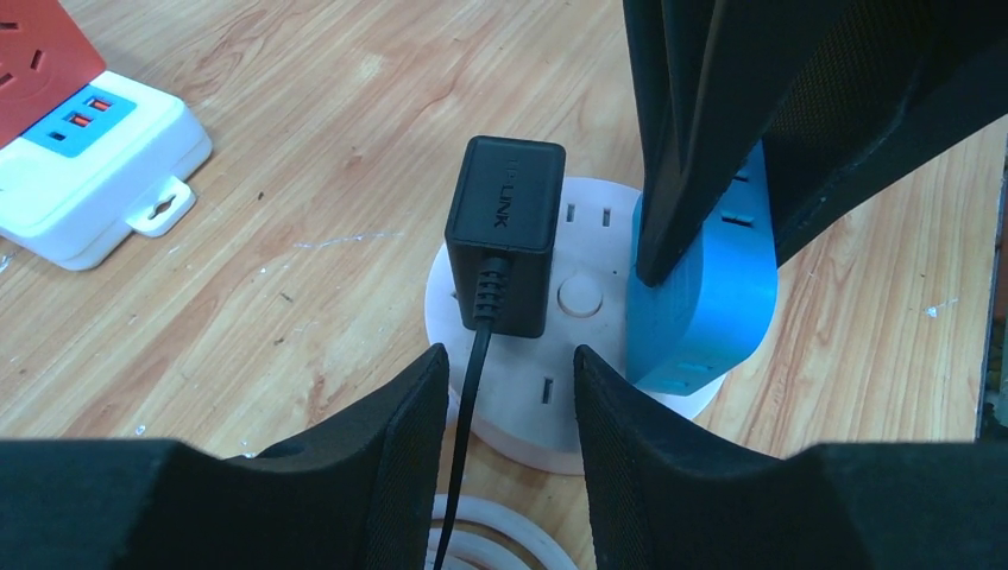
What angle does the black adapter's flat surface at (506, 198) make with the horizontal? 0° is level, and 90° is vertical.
3 deg.

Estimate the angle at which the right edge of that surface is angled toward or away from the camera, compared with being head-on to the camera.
0 deg.

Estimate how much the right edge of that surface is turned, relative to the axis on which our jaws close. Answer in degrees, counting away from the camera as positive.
1

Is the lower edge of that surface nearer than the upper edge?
Yes.

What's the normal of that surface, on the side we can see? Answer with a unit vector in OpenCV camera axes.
x=0.00, y=-0.45, z=-0.90

